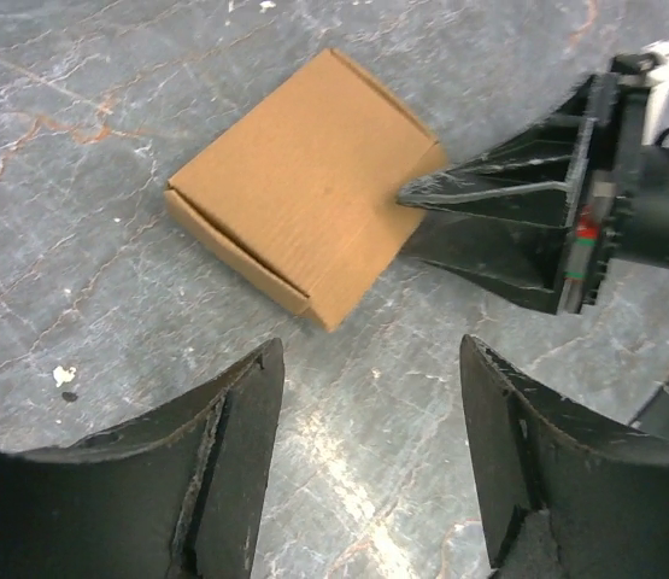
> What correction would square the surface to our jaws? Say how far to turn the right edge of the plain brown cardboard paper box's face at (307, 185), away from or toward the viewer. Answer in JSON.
{"turn": "toward", "degrees": 21}
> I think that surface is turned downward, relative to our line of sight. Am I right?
No
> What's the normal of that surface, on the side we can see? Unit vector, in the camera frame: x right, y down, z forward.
x=0.28, y=-0.29, z=-0.92
